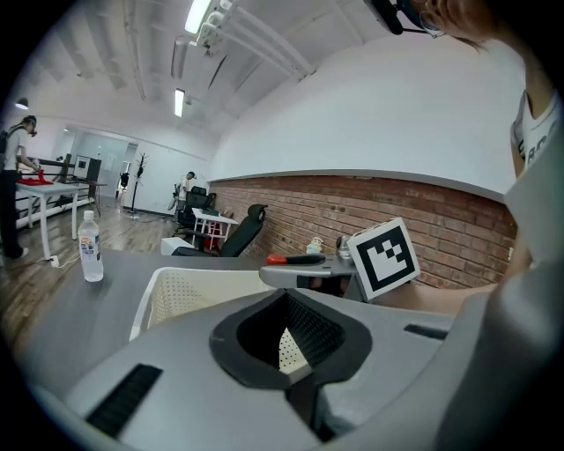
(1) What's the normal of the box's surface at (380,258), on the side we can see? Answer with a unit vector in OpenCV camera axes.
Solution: (-0.30, -0.07, -0.95)
